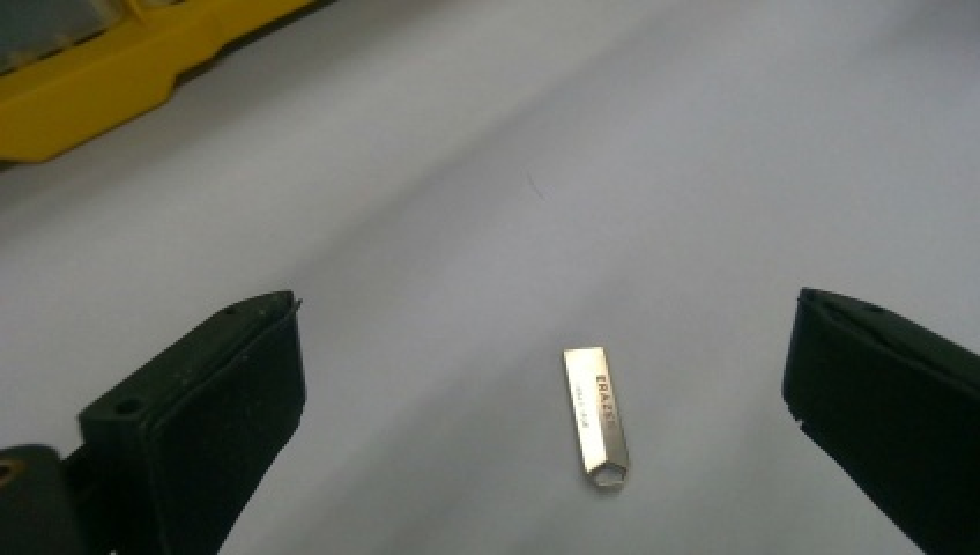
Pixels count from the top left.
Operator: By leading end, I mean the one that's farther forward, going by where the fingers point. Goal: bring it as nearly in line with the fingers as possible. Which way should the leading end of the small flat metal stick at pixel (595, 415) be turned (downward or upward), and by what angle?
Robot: turn it downward by 41 degrees
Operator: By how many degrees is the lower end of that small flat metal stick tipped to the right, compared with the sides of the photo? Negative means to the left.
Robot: 12
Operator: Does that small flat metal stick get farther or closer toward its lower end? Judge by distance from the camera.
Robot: closer
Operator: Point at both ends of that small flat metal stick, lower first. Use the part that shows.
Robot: (611, 490) and (581, 347)
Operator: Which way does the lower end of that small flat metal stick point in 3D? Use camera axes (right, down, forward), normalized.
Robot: [0.10, 0.85, -0.52]
